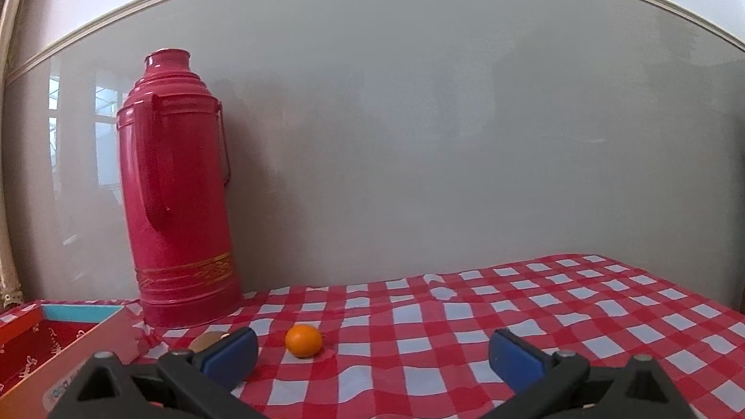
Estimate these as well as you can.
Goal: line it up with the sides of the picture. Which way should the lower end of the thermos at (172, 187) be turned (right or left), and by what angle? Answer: Turn it left by 5 deg
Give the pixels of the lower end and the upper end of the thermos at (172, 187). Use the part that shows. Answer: (194, 325) and (171, 48)
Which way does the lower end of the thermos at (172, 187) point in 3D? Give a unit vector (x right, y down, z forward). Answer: [0.04, 0.99, 0.13]
